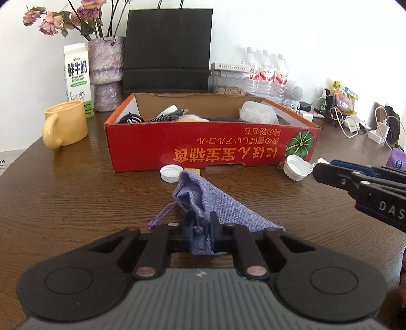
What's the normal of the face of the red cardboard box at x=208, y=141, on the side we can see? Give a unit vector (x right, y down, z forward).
[0.18, 0.55, -0.81]
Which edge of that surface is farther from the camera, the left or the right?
Right
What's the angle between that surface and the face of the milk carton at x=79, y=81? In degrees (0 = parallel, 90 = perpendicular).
36°
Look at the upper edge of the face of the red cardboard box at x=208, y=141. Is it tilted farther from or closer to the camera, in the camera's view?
Closer
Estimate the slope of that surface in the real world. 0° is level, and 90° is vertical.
87°
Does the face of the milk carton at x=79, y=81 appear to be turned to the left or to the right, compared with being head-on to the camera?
Right
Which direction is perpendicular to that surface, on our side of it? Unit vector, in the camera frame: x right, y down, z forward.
[0.72, 0.38, -0.58]
